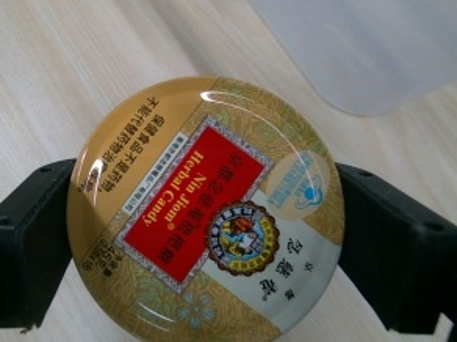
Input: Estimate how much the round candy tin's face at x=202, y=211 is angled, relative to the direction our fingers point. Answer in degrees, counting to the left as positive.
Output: 1
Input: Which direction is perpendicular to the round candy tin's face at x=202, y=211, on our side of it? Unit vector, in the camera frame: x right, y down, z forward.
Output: x=0.18, y=-0.08, z=-0.98
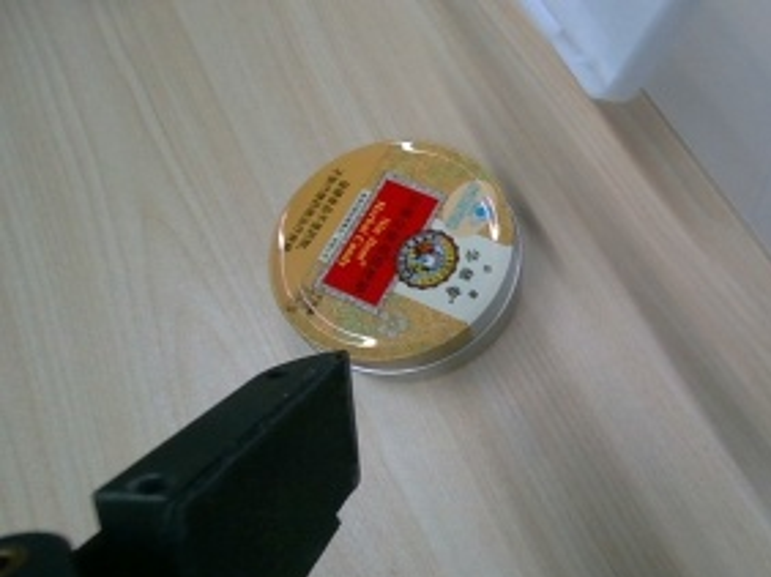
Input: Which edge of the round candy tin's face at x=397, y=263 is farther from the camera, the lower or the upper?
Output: Upper.
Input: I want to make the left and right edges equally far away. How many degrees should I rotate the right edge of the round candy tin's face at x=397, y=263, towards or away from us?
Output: Turn it 19° away from us.
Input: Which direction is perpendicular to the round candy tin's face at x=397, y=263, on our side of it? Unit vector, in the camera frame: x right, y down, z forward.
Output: x=-0.31, y=-0.39, z=-0.87
